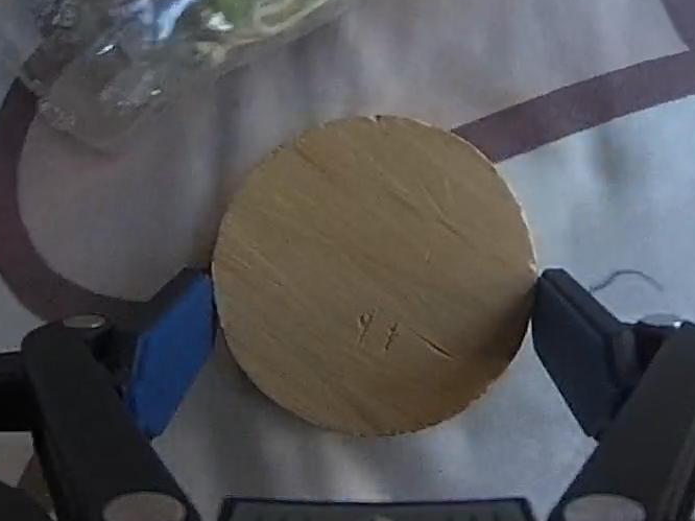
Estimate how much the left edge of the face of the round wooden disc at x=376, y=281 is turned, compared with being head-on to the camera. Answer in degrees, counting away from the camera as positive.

3

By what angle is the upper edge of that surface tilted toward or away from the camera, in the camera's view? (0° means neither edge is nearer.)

4° away from the camera.

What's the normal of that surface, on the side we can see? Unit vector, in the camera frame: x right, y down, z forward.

(-0.08, -0.10, -0.99)

